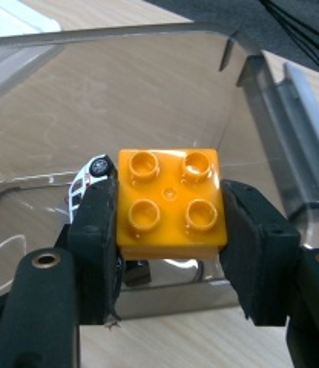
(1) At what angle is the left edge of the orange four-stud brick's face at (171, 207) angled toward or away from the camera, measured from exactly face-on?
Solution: toward by 3°
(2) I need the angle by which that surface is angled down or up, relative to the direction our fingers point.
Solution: up by 45°
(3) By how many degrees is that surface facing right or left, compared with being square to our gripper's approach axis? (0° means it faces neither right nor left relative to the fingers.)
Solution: left by 4°
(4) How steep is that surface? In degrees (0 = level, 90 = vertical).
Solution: 3°
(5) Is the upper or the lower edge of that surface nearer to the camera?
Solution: lower
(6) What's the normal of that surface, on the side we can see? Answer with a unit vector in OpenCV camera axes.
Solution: [0.01, -0.46, -0.89]
